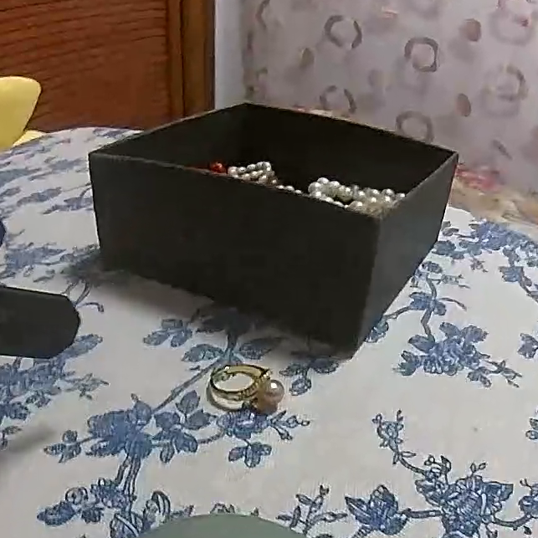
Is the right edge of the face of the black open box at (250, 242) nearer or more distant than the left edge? nearer
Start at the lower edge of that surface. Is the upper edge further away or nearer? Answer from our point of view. nearer
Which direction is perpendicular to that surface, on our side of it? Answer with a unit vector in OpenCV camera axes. [-0.50, 0.42, -0.76]
